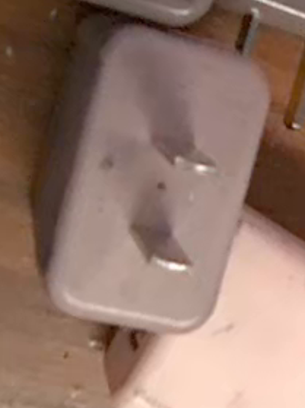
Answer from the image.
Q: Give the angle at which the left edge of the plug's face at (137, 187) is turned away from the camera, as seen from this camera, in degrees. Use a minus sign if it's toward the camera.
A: -6
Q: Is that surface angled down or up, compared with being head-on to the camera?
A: down
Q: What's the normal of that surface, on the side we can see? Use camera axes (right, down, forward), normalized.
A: (0.12, 0.27, -0.95)
